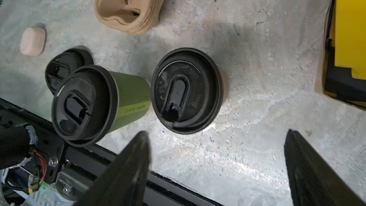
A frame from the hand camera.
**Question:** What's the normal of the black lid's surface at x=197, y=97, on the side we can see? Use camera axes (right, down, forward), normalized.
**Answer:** x=-0.42, y=0.08, z=-0.90

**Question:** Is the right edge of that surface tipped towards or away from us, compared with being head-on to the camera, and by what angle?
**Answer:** 21 degrees towards

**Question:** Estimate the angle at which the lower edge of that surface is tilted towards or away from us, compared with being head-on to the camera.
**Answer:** 4 degrees away

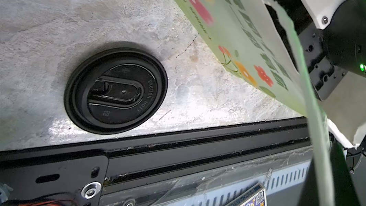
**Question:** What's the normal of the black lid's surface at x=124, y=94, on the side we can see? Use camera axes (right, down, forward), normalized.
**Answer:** x=0.34, y=0.24, z=-0.91

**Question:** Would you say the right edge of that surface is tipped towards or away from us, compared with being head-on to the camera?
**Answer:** away

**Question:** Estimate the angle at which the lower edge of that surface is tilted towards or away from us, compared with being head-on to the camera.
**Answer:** 13 degrees away

